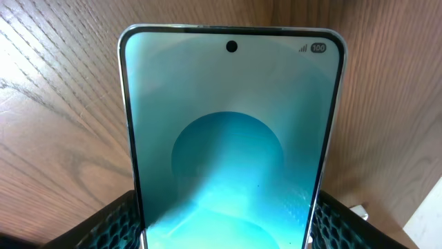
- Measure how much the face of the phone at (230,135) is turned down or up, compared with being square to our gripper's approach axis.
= 7 deg up
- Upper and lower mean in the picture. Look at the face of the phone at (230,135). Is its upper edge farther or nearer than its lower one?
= nearer
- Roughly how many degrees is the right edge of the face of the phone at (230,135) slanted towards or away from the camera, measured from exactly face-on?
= 1 deg towards the camera
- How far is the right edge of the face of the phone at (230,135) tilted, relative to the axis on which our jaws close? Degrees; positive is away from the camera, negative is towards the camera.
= -3
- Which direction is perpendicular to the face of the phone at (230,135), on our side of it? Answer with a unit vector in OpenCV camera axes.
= [-0.06, 0.32, -0.95]
